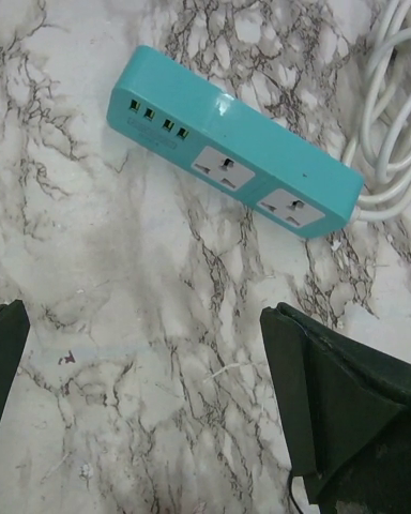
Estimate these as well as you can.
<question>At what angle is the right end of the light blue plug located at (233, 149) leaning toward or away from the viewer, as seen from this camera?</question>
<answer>away from the viewer by 9 degrees</answer>
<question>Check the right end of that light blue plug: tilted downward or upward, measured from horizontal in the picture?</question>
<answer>downward</answer>
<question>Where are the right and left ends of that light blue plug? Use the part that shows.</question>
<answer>(350, 219) and (117, 81)</answer>
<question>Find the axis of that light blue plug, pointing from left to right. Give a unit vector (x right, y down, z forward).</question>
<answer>(0.86, 0.47, 0.20)</answer>
